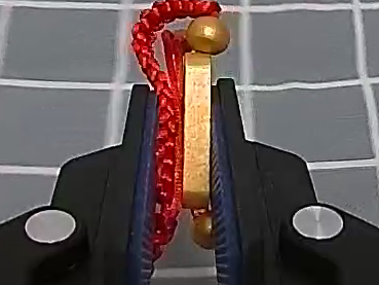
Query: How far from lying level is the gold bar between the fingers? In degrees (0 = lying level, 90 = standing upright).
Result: 1°
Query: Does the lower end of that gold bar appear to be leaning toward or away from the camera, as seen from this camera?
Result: toward
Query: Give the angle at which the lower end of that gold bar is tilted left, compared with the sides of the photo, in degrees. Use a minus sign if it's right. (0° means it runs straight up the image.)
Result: 0
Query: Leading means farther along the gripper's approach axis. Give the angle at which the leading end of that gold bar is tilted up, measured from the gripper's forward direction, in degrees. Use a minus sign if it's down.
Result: 37
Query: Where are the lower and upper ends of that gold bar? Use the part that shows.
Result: (196, 210) and (195, 51)
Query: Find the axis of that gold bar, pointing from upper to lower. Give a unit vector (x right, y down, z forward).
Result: (0.00, 0.93, -0.36)
